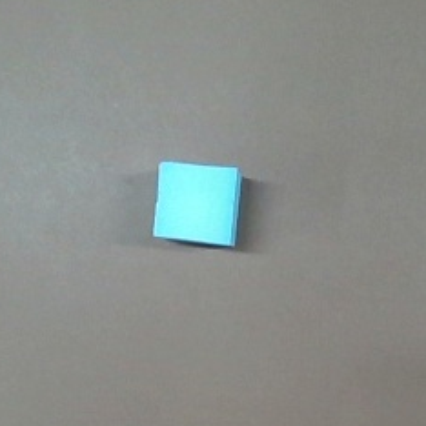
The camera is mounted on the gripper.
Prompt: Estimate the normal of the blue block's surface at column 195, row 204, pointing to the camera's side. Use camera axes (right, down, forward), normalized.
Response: x=-0.05, y=-0.06, z=-1.00

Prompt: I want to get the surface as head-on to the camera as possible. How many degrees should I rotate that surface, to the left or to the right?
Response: Turn it 4° right.

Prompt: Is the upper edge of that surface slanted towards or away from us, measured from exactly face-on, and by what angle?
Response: 4° away.

